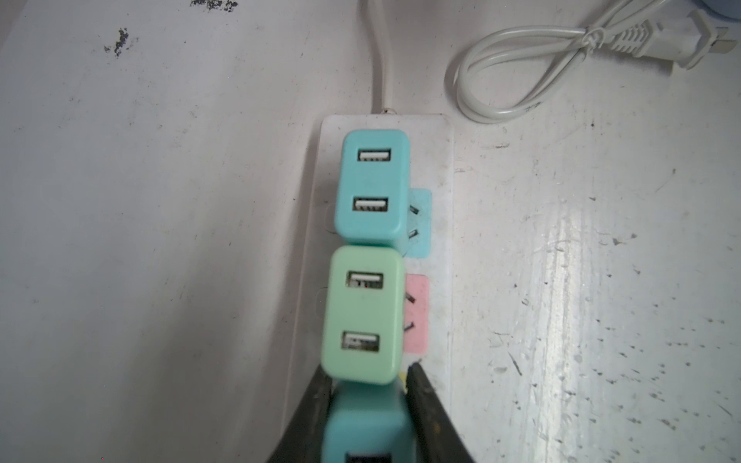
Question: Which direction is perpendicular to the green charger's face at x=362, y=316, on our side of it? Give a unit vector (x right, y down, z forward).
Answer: x=-0.09, y=-0.19, z=-0.98

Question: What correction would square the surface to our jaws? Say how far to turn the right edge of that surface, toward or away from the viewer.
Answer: Turn it away from the viewer by 6 degrees

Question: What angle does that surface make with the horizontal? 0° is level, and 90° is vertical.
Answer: 2 degrees

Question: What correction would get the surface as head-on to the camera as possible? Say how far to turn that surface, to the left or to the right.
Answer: Turn it right by 7 degrees

